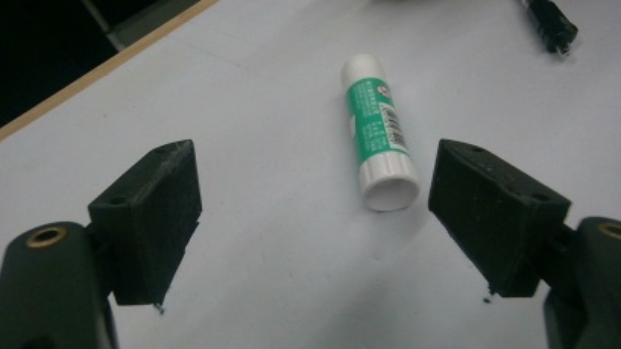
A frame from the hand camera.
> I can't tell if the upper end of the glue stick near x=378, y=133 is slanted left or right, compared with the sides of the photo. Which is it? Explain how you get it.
Ends: upper x=358, y=55; lower x=396, y=210
Result: Left
